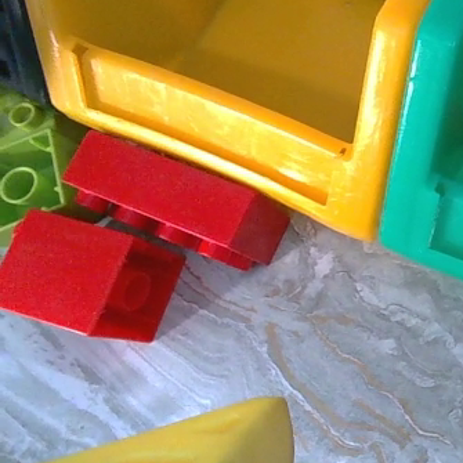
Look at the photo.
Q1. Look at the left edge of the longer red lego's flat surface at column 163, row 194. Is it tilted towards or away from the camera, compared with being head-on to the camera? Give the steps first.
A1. Normal (right, down, forward): (-0.43, -0.22, -0.88)
Result: away

